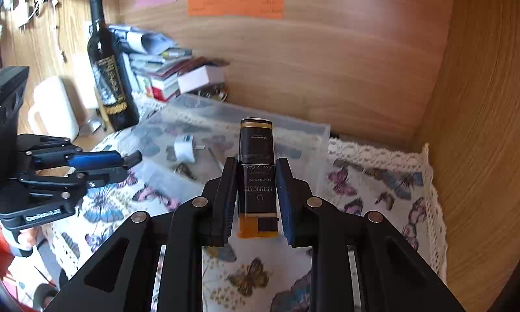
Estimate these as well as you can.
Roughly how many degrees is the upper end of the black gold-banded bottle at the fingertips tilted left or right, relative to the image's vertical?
Right by 1 degree
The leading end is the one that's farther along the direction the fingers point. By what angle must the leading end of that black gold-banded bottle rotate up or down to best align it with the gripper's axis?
Turn it down by 38 degrees
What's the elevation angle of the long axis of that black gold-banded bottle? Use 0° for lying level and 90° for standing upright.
18 degrees
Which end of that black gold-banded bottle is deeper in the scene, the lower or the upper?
Upper
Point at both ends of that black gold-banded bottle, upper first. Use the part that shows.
column 256, row 117 and column 255, row 238
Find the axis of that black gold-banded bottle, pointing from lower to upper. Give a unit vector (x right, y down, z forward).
[0.00, -0.90, 0.43]
